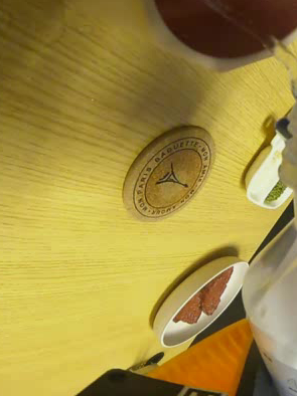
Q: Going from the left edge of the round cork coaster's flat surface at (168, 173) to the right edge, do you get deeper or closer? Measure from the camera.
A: deeper
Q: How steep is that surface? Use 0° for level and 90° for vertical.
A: 2 degrees
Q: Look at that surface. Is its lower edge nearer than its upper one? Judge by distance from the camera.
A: no
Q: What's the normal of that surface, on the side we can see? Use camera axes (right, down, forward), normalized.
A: x=0.60, y=0.50, z=-0.62
